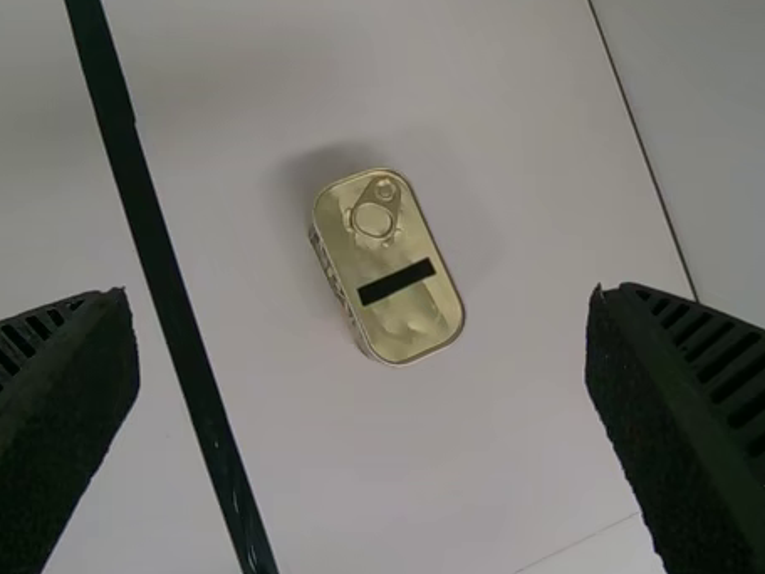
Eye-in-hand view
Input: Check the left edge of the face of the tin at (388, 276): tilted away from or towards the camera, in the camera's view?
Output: Towards the camera.
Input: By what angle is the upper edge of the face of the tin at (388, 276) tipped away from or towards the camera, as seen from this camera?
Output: 8 degrees away from the camera.
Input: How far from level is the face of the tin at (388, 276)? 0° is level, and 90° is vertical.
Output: 2 degrees.
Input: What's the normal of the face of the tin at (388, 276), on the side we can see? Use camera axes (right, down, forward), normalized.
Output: x=0.16, y=-0.12, z=-0.98
